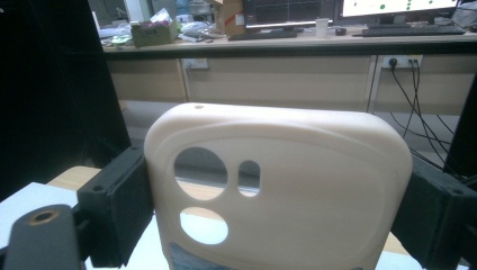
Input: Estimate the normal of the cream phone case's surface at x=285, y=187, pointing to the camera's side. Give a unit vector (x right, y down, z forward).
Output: [-0.16, 0.32, -0.93]
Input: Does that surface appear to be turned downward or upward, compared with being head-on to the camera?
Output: down
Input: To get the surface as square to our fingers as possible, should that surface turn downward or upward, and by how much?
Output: turn it 1° up
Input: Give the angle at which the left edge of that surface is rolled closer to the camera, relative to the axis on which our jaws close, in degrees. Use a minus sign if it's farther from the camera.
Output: -10
